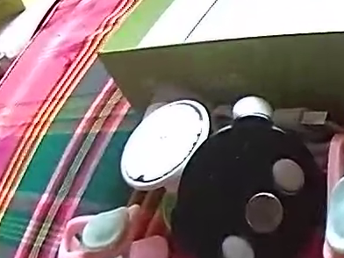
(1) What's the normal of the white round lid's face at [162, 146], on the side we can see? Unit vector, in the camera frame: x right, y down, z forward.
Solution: (-0.50, -0.66, -0.56)
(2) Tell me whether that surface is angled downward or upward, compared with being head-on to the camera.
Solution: upward
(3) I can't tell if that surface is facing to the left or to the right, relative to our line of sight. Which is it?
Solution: to the left
